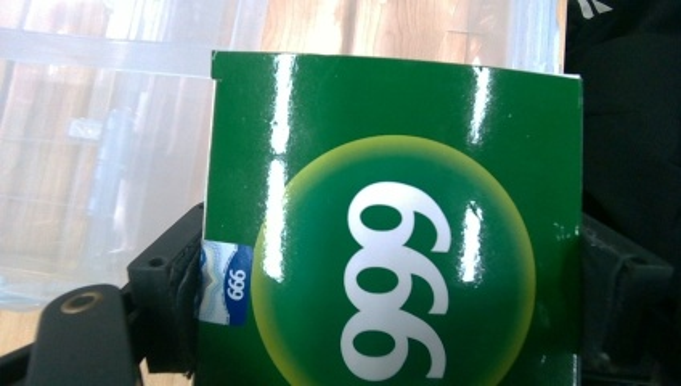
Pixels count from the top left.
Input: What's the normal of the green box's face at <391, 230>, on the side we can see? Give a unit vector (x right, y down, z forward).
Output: (-0.02, -0.02, -1.00)
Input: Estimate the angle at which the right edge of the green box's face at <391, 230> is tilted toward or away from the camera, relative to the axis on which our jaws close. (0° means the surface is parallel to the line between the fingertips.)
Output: 1 deg toward
